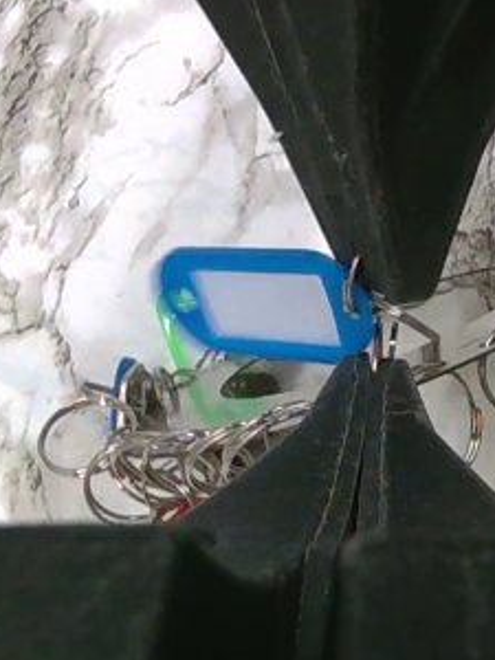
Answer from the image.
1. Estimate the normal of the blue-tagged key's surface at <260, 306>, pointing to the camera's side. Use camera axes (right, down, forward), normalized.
[-0.58, 0.56, -0.59]
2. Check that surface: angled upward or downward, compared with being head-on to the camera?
Downward.
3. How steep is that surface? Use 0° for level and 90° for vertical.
59 degrees.
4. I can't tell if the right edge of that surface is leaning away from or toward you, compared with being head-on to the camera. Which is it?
Toward me.
